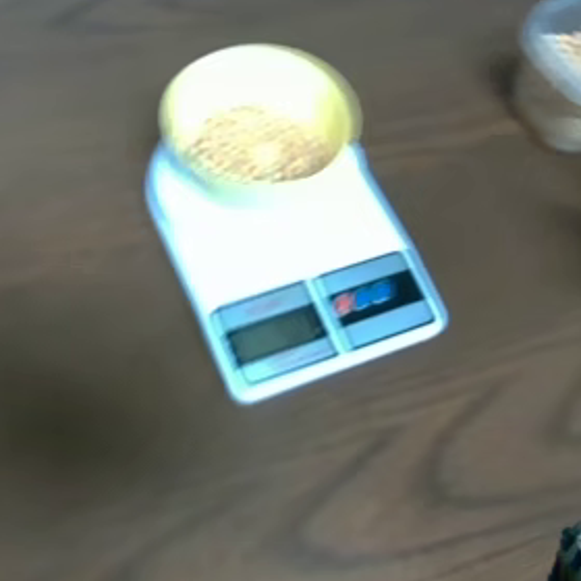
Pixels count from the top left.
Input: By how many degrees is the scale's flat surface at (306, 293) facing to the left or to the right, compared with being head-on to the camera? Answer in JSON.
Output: {"direction": "right", "degrees": 15}
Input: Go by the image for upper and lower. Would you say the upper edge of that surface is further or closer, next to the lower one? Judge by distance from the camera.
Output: further
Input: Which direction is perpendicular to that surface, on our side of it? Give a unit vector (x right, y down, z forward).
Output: [0.21, -0.43, -0.88]
